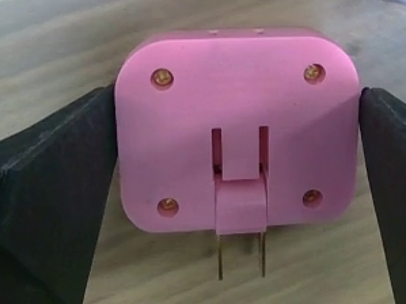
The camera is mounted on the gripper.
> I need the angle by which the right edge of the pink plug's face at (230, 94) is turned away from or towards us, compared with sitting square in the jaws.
Away by 5°
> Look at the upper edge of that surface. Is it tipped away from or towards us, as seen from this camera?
Towards
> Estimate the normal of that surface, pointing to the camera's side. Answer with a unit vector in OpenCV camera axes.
x=-0.02, y=0.43, z=-0.90
